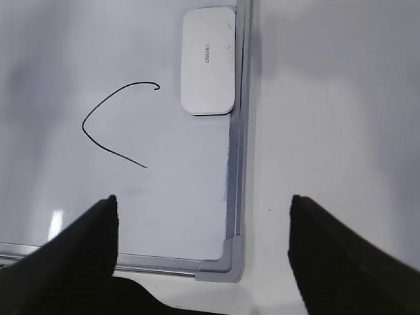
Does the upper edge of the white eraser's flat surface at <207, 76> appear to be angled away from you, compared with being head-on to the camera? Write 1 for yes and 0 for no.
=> 1
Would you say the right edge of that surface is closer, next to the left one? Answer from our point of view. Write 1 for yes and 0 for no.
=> 1
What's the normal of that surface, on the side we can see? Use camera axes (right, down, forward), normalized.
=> x=-0.15, y=-0.14, z=-0.98
